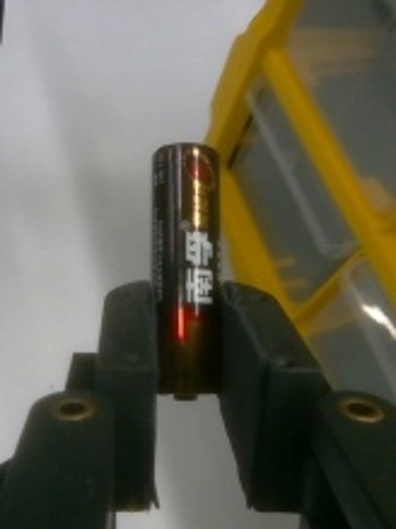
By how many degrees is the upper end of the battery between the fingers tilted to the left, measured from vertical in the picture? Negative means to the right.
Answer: 0
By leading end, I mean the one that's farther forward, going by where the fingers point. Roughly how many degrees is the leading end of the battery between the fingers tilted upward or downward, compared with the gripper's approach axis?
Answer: up by 62 degrees
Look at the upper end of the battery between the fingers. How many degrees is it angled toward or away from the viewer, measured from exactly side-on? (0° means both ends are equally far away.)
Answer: away by 13 degrees
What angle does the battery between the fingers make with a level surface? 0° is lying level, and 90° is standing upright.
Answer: 17 degrees
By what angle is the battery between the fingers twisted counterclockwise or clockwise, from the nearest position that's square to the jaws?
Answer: CW by 1 degree
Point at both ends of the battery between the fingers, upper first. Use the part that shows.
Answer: (x=189, y=143) and (x=188, y=397)
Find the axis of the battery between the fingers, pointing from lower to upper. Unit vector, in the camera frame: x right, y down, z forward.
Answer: [0.00, -0.98, 0.22]
